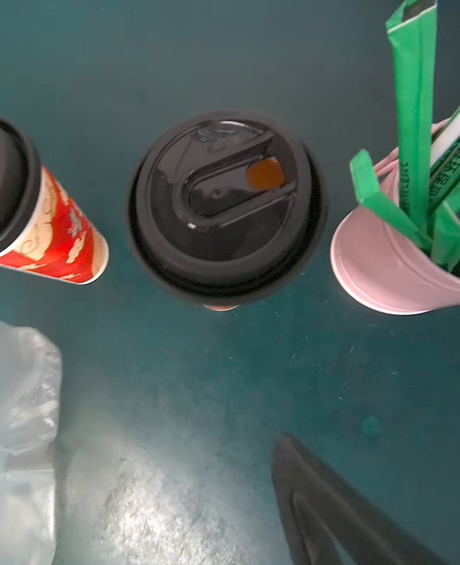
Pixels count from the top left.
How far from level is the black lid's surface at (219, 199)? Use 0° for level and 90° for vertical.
5 deg.
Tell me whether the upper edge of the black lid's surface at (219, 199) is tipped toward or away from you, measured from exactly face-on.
Away.
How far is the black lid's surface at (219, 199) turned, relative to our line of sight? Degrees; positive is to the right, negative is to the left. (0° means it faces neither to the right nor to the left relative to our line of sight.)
5
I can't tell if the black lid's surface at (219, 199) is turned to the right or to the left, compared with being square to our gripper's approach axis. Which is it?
Left.
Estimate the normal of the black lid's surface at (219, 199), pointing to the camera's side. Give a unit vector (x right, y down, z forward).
(0.11, -0.14, -0.98)
